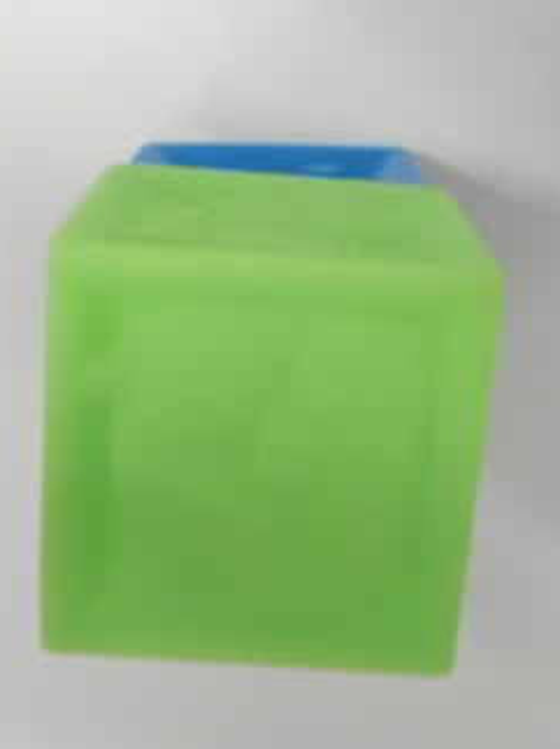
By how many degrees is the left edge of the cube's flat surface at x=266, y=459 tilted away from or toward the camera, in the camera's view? 0°
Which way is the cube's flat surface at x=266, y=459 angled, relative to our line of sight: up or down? Down
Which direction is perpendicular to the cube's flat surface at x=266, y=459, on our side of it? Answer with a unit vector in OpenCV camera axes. x=0.02, y=0.31, z=-0.95
